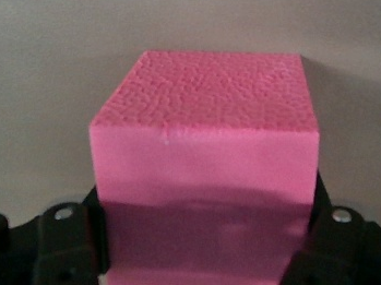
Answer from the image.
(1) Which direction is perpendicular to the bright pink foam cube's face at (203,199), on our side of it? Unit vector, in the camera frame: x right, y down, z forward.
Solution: x=-0.14, y=0.54, z=-0.83
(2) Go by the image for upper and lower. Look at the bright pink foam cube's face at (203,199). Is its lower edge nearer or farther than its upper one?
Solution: farther
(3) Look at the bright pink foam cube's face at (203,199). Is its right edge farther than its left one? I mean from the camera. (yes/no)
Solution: no
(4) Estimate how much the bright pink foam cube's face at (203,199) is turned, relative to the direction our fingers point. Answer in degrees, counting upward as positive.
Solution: -12
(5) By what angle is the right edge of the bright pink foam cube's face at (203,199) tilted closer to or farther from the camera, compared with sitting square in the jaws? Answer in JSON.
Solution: {"direction": "closer", "degrees": 2}
